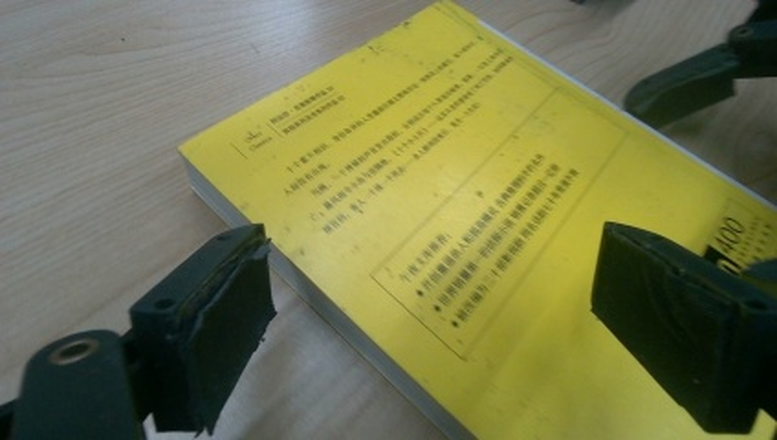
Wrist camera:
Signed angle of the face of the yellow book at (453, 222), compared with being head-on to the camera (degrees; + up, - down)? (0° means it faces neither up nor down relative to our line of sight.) 29
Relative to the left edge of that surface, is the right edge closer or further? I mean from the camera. Further
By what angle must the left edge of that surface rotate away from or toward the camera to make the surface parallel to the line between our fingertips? Turn it 7 degrees away from the camera
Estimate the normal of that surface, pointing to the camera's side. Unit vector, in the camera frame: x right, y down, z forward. (0.12, -0.48, -0.87)
